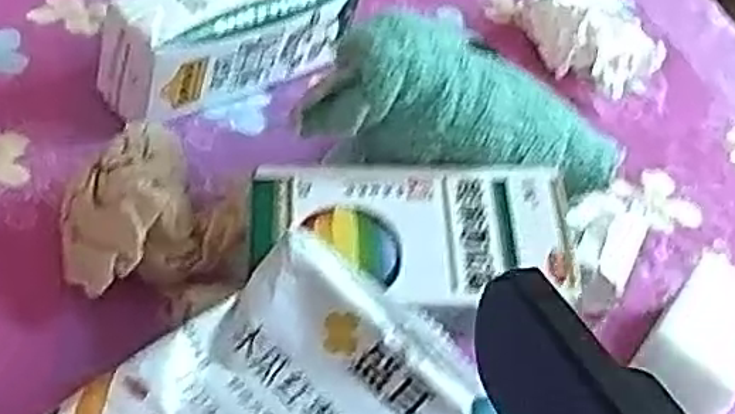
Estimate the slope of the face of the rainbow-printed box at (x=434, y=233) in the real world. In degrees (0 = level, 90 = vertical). 15 degrees
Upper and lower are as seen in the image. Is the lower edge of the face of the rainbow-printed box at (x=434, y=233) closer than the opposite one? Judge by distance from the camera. Yes
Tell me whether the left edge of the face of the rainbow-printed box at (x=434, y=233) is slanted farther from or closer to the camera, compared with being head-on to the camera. Closer
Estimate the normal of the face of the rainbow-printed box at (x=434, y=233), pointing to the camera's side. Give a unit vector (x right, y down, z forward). x=0.13, y=-0.54, z=-0.83
